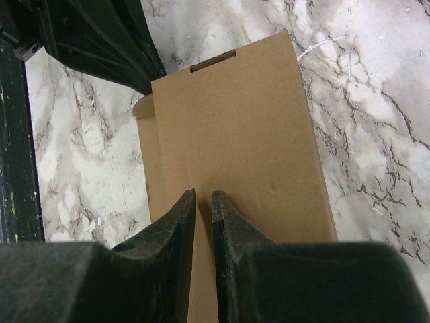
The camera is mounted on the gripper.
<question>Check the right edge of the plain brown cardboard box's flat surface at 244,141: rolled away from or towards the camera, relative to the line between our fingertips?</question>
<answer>towards</answer>
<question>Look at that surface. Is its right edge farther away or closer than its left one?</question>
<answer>closer</answer>
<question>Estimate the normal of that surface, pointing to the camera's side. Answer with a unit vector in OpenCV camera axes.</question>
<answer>(-0.41, -0.04, -0.91)</answer>
